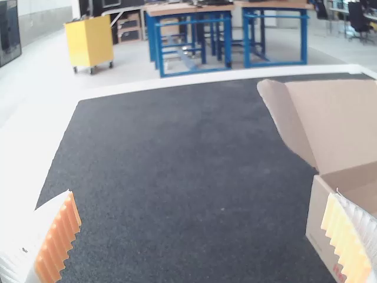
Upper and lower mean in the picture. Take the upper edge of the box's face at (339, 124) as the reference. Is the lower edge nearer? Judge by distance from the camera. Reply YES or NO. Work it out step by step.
Normal (right, down, forward): [0.06, -0.53, -0.84]
Result: YES

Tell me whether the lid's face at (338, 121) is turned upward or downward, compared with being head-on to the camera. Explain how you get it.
Normal (right, down, forward): [0.06, -0.54, -0.84]
Result: up

